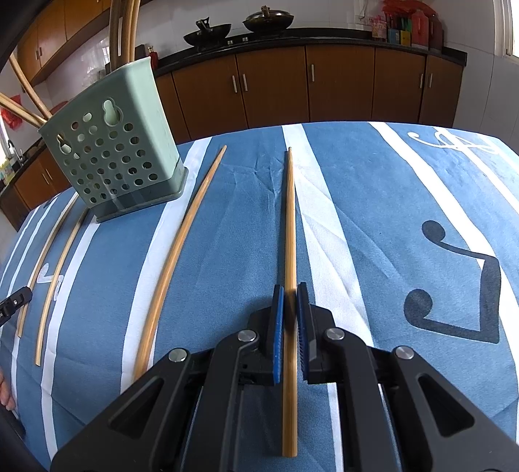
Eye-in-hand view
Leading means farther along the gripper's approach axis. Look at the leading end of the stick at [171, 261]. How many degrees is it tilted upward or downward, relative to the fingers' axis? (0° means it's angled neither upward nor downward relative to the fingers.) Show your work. Ends: upper [226, 146]; lower [138, 382]
Axis, lower to upper (right, down, forward): (0.14, -0.77, 0.62)
Fingers: (0.13, -0.26, 0.96)
Result: 36 deg upward.
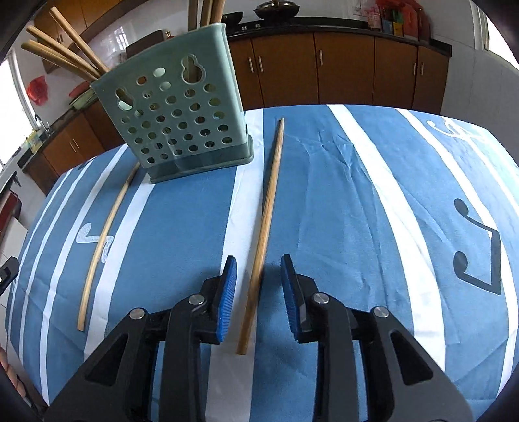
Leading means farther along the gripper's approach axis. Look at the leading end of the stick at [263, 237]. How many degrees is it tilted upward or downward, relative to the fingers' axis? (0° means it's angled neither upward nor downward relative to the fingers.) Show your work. Ends: upper [283, 118]; lower [241, 354]
Axis, lower to upper (right, down, forward): (0.16, -0.80, 0.58)
Fingers: (0.00, -0.26, 0.97)
Result: 39 deg upward.
